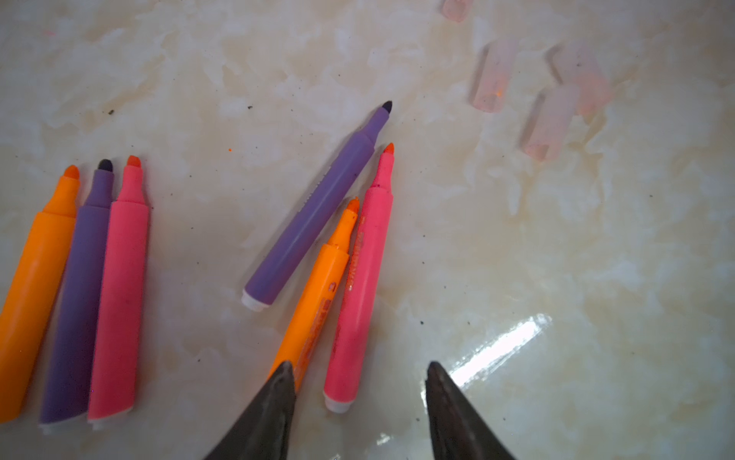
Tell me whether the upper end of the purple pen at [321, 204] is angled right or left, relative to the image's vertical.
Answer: right
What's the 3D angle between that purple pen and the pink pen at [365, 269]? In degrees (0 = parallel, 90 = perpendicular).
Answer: 22 degrees
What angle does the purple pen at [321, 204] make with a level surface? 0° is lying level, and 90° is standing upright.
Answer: 0 degrees
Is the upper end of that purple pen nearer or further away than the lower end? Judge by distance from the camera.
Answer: further away
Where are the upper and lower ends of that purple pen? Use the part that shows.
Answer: [390, 101] and [250, 309]
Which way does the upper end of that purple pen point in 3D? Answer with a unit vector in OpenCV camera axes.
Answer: x=0.56, y=-0.82, z=0.15
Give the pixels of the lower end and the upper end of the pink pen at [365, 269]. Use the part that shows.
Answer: [336, 412] and [390, 143]
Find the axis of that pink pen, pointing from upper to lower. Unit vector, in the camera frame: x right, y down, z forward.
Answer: x=-0.21, y=0.96, z=-0.20
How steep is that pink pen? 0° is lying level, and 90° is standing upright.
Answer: 2 degrees
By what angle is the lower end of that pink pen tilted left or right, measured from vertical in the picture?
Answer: left by 11 degrees
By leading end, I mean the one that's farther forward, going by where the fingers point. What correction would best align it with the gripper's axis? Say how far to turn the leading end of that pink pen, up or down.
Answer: turn it down by 52 degrees
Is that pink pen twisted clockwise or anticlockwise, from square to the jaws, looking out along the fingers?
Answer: clockwise
